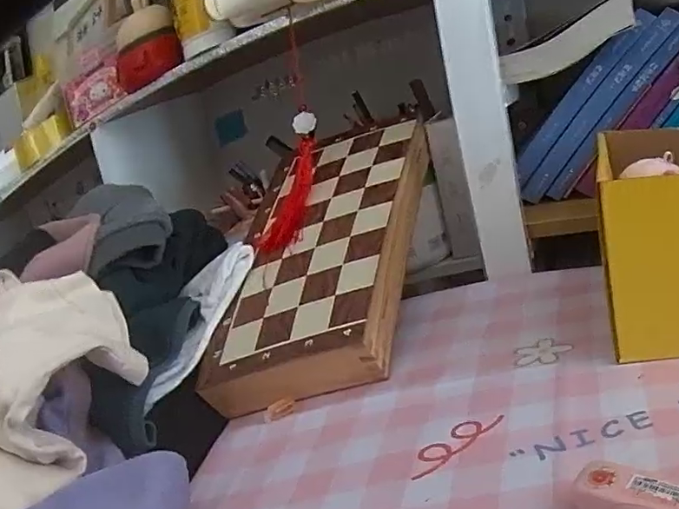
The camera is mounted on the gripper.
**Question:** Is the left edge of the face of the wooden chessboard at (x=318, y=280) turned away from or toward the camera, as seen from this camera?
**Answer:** Away from the camera.

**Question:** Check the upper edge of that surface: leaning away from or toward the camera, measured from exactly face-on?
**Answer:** Away from the camera.

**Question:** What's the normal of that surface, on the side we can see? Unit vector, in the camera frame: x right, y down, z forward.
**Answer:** [-0.43, -0.69, -0.59]

